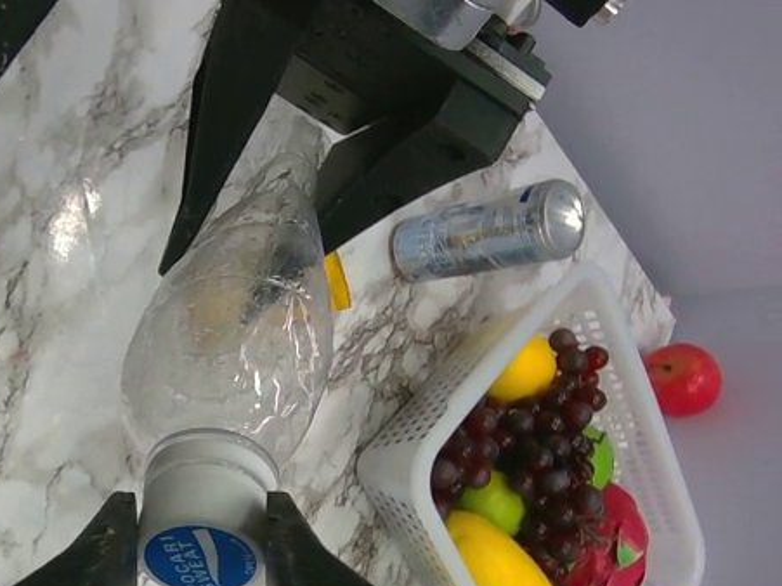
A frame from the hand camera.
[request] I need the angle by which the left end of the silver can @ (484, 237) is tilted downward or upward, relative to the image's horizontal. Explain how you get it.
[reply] Ends: left (392, 257); right (585, 216)
Result: 12 degrees down
